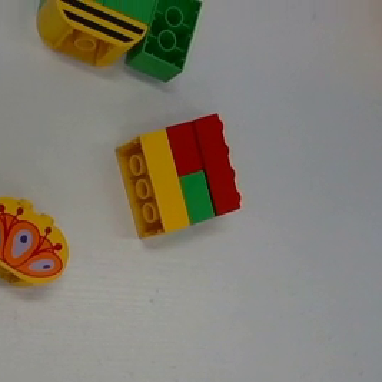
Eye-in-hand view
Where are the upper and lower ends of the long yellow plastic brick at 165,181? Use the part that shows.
151,132 and 178,229
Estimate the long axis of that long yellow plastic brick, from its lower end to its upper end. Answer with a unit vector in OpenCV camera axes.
x=-0.30, y=-0.96, z=0.01
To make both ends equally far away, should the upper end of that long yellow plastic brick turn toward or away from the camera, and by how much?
turn it toward the camera by 2°
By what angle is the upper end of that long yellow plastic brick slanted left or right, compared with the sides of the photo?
left by 16°
